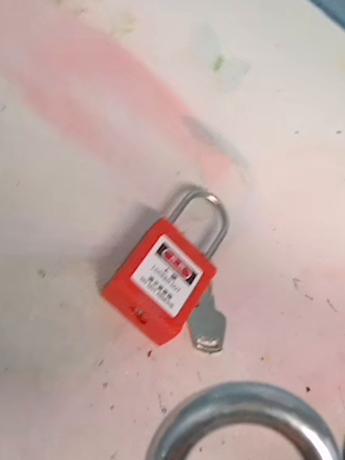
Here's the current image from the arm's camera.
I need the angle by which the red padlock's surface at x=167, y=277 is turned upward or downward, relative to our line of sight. 22° upward
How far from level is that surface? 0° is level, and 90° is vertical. 1°
